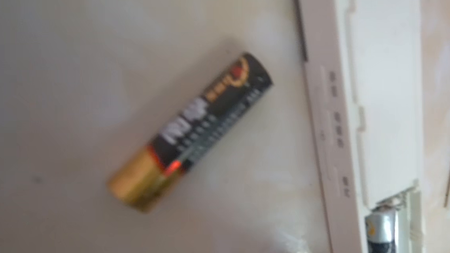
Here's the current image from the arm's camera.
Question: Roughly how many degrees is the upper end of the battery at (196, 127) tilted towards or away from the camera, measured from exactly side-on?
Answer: Away by 2 degrees

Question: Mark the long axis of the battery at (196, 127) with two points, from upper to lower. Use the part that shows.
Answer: (260, 63) and (123, 201)

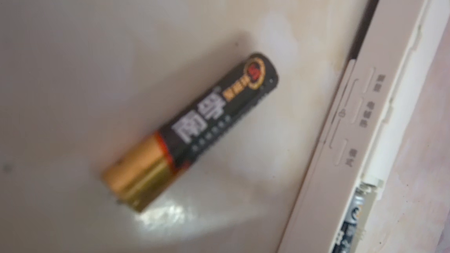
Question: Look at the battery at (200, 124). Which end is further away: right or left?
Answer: Right

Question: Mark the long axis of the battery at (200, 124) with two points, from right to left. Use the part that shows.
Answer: (270, 61) and (118, 199)

